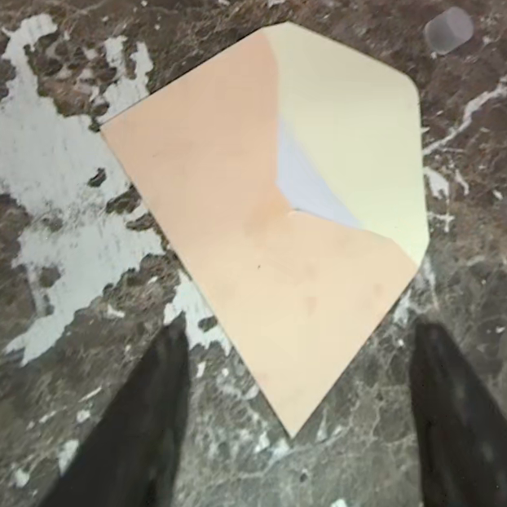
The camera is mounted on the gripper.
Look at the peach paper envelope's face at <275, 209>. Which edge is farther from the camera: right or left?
The right edge.
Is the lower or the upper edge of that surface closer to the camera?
The lower edge.
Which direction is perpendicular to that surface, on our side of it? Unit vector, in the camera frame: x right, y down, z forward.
[0.40, -0.10, -0.91]
